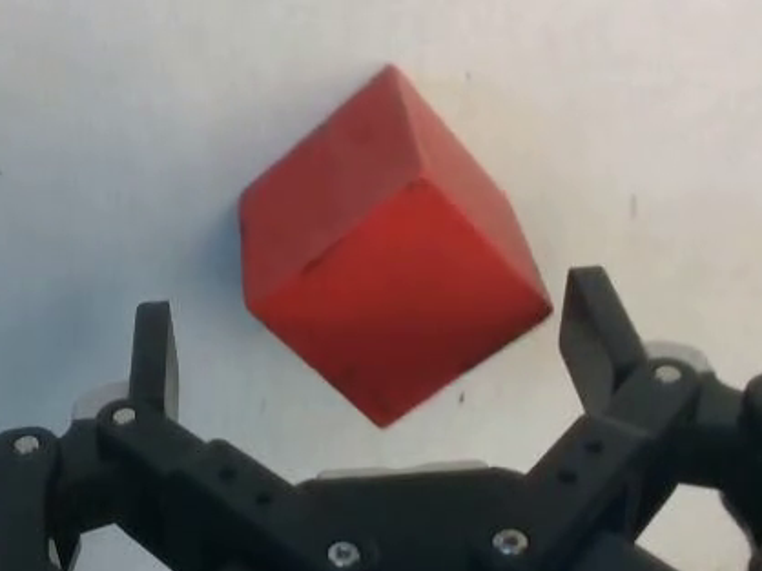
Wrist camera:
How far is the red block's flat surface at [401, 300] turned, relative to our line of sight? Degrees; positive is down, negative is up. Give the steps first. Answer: Normal (right, down, forward): (0.07, 0.60, -0.80)
Result: 38
